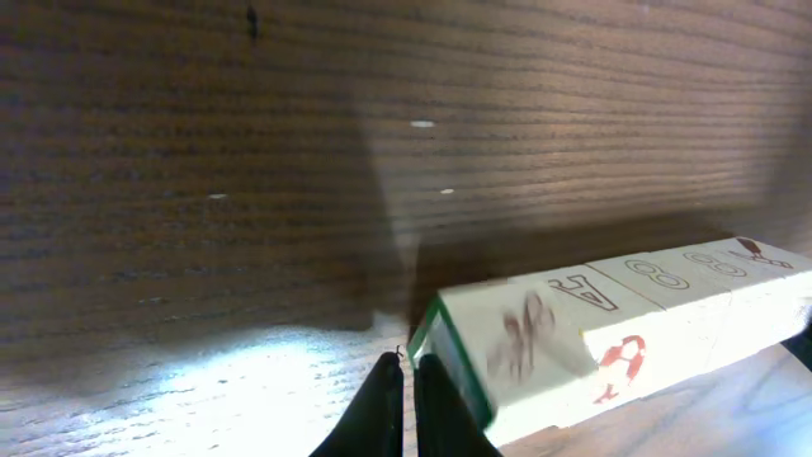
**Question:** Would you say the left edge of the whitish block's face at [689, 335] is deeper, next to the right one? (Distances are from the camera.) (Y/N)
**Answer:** N

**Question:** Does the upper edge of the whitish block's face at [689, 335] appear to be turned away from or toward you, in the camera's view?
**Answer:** toward

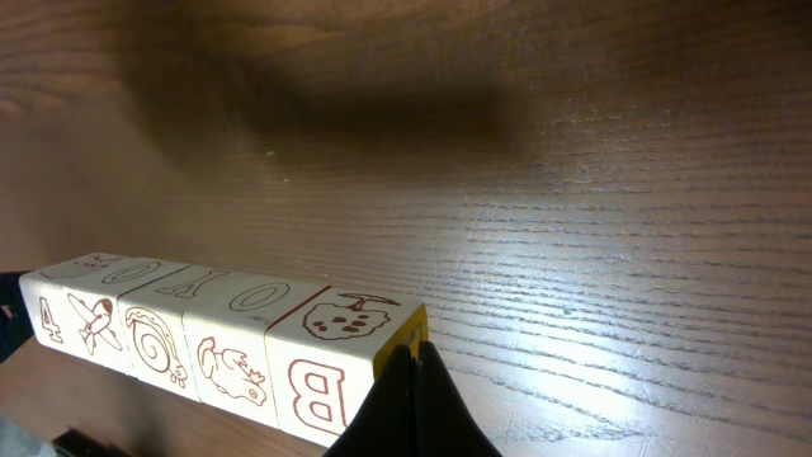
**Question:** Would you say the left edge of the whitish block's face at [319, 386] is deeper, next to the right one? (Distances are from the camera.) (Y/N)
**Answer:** Y

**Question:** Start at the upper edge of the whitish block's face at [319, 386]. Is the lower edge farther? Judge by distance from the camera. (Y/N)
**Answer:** Y

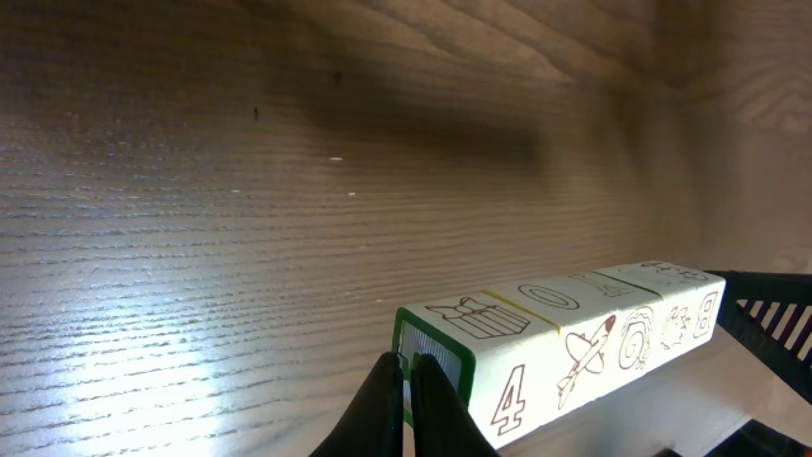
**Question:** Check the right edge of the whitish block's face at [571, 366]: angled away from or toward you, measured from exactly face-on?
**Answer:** away

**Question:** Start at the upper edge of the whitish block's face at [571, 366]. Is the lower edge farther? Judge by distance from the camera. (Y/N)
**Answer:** Y

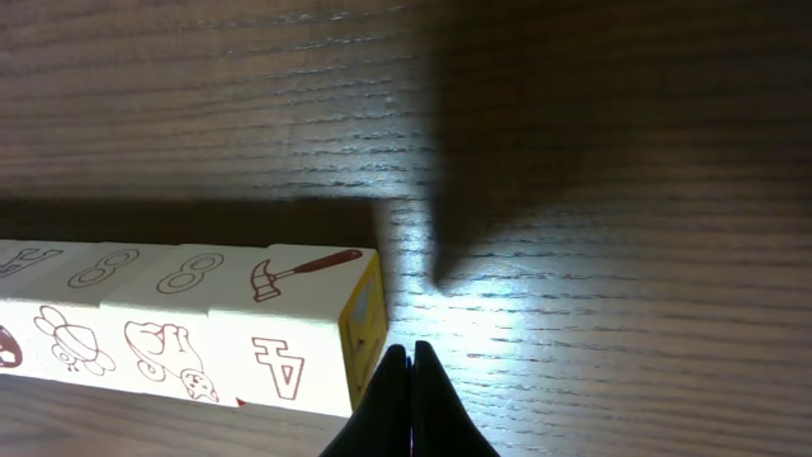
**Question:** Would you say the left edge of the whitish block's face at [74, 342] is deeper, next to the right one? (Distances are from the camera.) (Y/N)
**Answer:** Y

